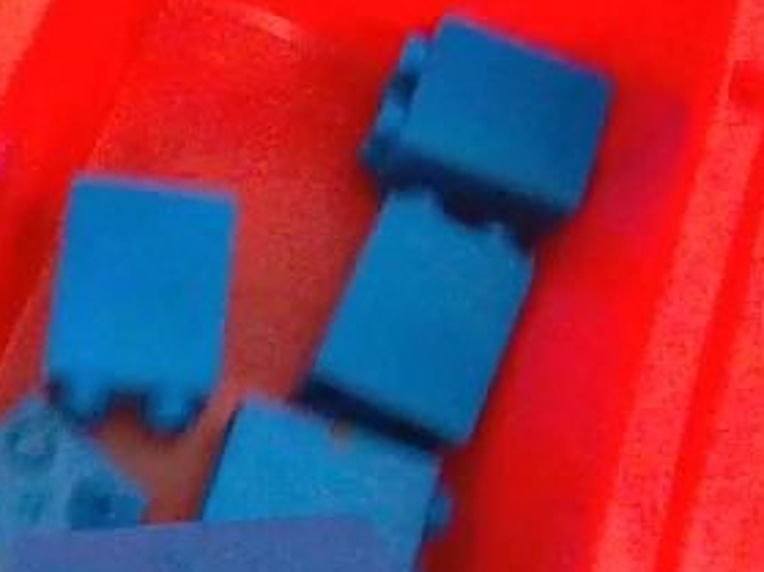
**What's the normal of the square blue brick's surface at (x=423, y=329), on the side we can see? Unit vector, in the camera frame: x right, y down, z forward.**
[0.24, -0.28, -0.93]

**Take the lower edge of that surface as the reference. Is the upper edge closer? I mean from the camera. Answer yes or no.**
no

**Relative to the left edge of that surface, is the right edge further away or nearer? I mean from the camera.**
further away

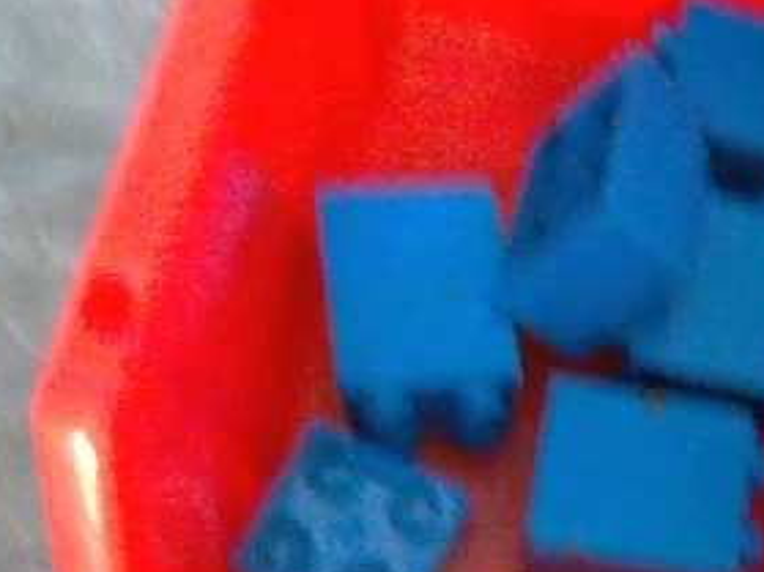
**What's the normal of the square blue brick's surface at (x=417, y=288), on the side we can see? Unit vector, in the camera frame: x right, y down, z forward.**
[-0.09, -0.44, -0.89]

